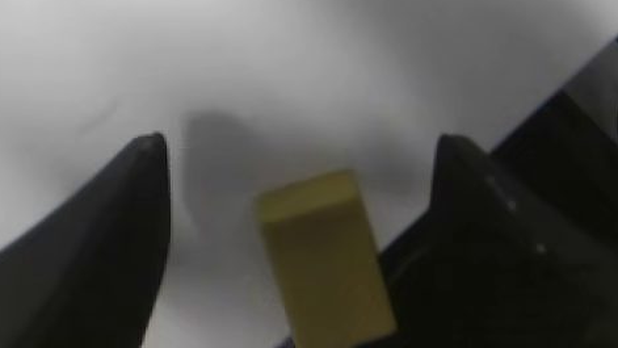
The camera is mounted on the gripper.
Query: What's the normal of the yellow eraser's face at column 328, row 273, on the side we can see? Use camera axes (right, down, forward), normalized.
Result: [0.07, 0.34, -0.94]
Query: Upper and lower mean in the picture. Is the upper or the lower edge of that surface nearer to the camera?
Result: Upper
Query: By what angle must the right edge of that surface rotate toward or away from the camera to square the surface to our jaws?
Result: Turn it 2 degrees toward the camera
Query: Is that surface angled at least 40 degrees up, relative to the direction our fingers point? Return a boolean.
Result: False
